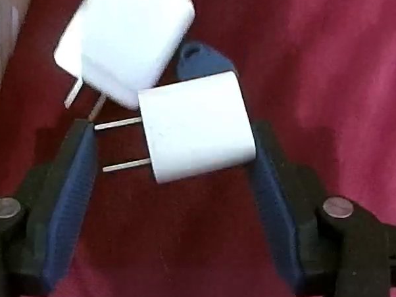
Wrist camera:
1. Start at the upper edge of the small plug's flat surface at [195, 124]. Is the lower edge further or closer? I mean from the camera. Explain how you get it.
Normal (right, down, forward): x=0.00, y=-0.09, z=-1.00
Result: Closer.
